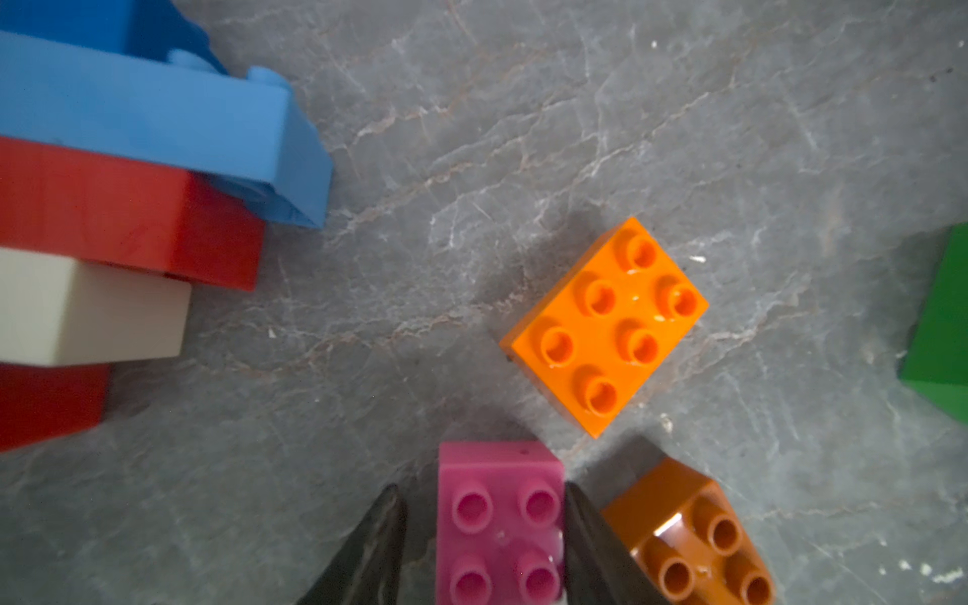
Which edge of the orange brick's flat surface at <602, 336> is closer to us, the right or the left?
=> Left
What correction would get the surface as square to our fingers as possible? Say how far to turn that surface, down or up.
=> Turn it 30 degrees down
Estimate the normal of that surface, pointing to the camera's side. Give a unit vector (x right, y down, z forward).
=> x=0.13, y=-0.07, z=-0.99
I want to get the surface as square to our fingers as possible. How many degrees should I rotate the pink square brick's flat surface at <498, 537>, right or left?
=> Turn it 7 degrees left
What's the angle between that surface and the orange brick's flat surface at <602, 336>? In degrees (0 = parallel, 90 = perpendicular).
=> 1 degree
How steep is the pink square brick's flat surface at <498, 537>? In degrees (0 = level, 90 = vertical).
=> 2 degrees
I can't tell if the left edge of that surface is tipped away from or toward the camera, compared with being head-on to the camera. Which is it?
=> Toward
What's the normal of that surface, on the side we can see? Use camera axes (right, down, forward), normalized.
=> x=0.11, y=-0.08, z=-0.99
